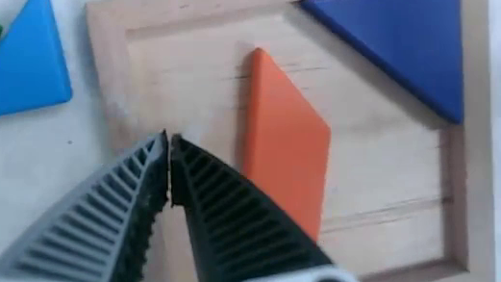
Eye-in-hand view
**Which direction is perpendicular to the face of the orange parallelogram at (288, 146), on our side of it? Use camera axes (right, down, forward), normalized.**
x=0.30, y=0.25, z=-0.92

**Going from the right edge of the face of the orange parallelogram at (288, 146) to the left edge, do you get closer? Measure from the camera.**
yes

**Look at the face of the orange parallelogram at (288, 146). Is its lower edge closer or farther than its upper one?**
farther

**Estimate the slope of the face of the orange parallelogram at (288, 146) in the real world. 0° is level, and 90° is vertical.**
5 degrees

